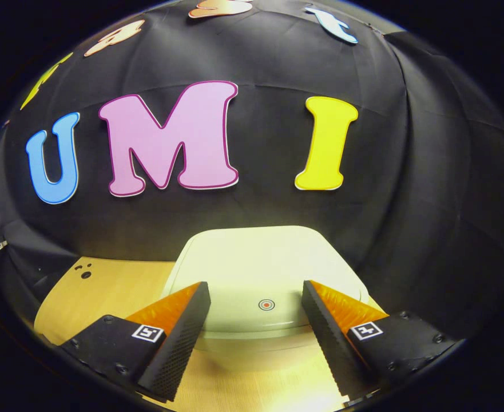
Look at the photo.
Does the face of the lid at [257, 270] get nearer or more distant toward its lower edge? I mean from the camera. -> nearer
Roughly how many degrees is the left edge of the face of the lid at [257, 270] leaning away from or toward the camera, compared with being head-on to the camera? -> away by 2°
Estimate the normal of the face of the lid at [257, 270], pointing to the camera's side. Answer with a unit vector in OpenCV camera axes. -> (-0.03, -0.94, -0.33)
